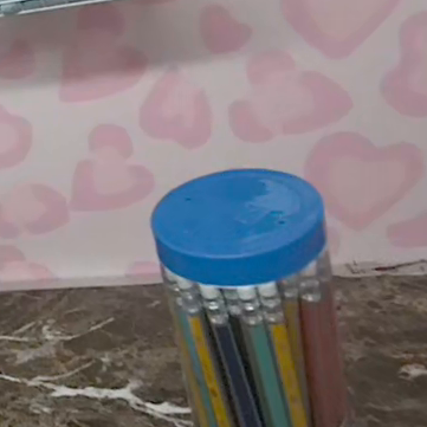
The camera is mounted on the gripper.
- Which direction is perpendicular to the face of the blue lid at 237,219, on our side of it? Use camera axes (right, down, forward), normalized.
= [-0.15, -0.83, -0.53]
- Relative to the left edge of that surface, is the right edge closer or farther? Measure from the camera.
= Closer
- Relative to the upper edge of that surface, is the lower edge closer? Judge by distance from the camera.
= Yes
